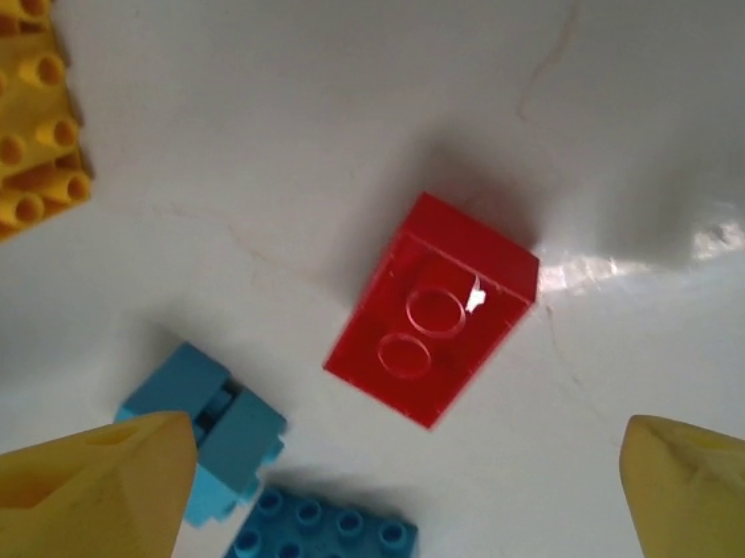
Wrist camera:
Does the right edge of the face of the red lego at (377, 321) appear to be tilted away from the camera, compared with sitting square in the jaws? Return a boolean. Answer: false
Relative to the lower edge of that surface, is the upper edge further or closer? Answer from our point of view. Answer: closer
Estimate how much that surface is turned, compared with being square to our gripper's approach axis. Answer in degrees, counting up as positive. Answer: 0
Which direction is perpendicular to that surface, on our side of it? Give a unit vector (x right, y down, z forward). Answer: x=-0.32, y=0.48, z=-0.82
